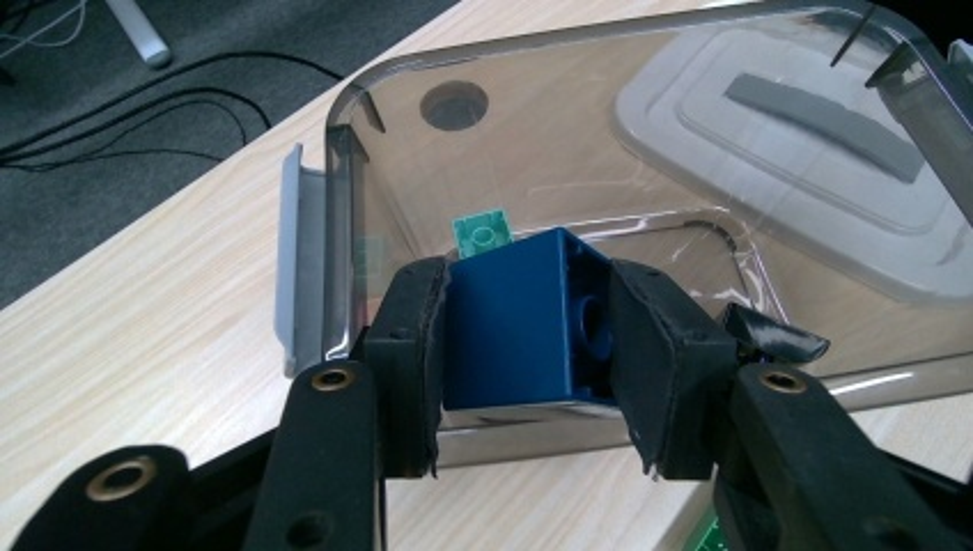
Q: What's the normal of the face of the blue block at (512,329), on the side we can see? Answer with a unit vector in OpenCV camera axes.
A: (-0.55, -0.27, -0.79)
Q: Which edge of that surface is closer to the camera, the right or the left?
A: Right
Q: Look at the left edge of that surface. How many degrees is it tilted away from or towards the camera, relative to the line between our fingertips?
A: Away by 34°
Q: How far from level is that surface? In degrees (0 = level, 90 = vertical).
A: 31°
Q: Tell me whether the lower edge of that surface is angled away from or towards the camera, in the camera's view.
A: Towards
